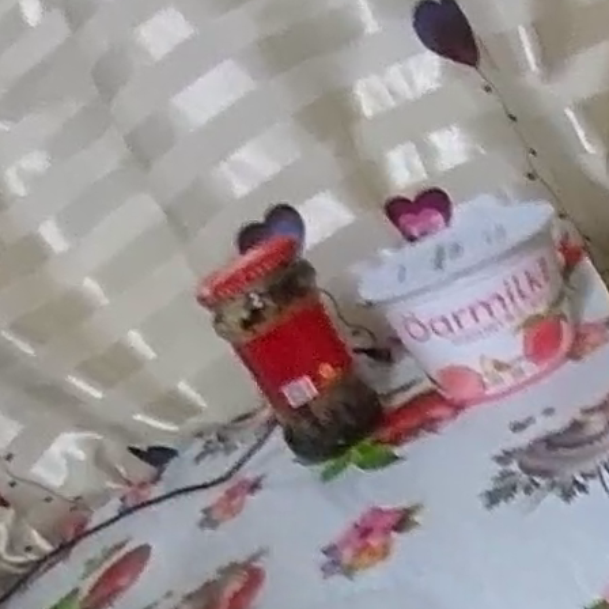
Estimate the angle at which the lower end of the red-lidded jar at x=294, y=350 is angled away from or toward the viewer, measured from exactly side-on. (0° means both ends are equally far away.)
away from the viewer by 16°
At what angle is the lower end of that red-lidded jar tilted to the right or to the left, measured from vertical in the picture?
to the right by 29°
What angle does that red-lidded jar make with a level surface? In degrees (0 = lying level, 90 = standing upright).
88°
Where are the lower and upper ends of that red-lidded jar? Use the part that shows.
x=349, y=446 and x=241, y=255
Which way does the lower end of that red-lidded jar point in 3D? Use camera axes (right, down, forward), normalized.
[0.48, 0.85, 0.23]
